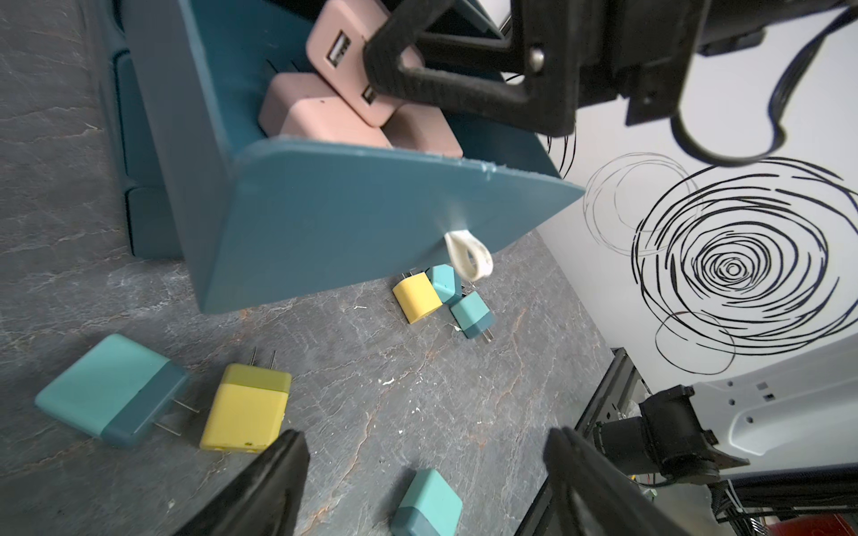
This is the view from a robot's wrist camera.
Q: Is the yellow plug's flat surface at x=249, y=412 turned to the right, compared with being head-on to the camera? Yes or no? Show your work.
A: Normal (right, down, forward): [0.59, -0.45, -0.67]
Result: Yes.
